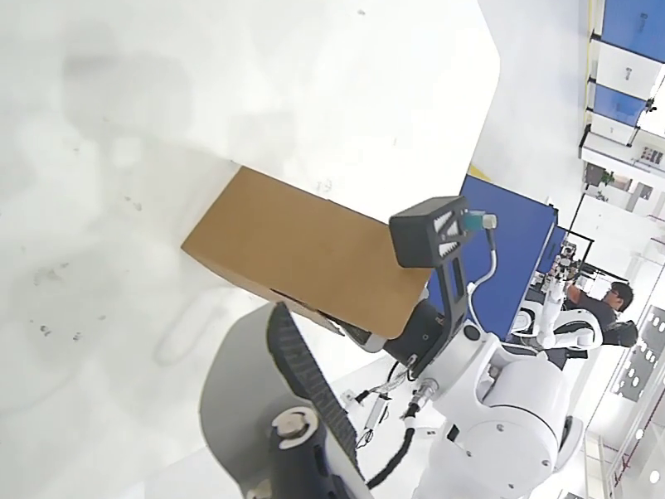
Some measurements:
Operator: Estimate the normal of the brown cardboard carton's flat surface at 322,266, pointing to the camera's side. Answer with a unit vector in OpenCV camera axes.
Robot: (-0.34, -0.39, -0.86)
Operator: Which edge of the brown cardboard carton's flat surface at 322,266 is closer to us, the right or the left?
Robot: the right edge
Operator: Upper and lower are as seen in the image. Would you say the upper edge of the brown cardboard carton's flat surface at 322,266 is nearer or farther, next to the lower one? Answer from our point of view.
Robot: farther
